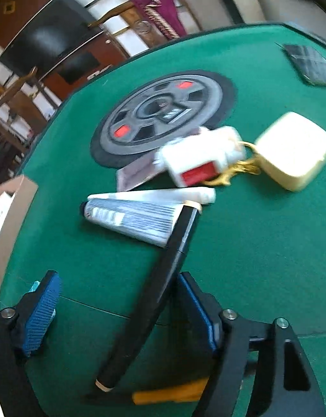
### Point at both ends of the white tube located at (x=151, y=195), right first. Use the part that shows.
(x=215, y=195) and (x=87, y=197)

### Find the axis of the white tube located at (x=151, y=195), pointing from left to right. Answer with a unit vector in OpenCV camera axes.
x=0.93, y=0.02, z=-0.37

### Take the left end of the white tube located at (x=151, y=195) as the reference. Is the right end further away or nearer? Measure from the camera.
Nearer

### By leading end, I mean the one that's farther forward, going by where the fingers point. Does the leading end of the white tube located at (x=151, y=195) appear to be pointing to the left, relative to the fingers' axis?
Yes

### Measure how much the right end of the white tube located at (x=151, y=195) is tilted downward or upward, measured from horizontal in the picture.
Upward by 1 degree

